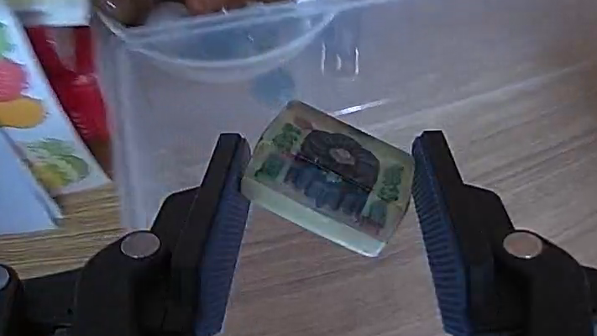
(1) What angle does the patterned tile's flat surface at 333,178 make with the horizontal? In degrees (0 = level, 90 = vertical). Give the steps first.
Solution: Normal (right, down, forward): x=0.17, y=-0.47, z=-0.87
Up: x=0.04, y=-0.37, z=-0.93
Result: 10°
